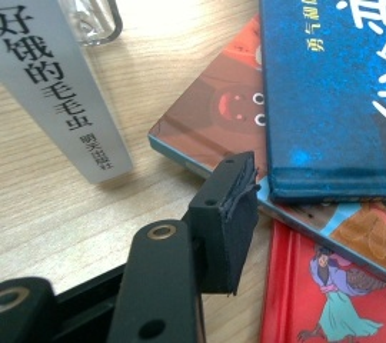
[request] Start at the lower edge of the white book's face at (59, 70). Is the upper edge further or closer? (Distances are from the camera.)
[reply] closer
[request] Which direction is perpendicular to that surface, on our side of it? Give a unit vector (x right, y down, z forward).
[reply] (0.37, 0.84, -0.40)
